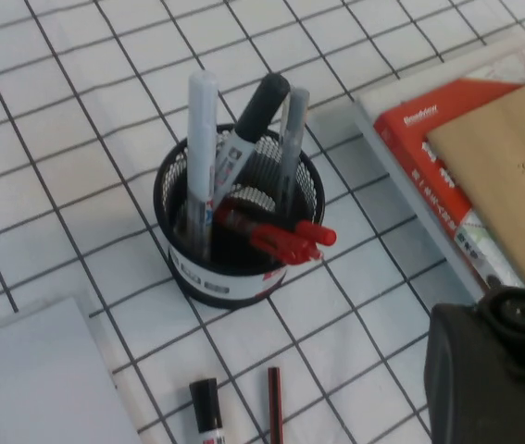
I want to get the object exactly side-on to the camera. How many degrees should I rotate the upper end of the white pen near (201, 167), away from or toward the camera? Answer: Turn it away from the camera by 35°
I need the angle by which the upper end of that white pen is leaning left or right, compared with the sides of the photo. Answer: Right by 2°
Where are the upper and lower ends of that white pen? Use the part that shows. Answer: (204, 72) and (197, 259)
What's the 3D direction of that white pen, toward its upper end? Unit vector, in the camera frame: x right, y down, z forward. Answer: [0.10, -0.78, -0.62]
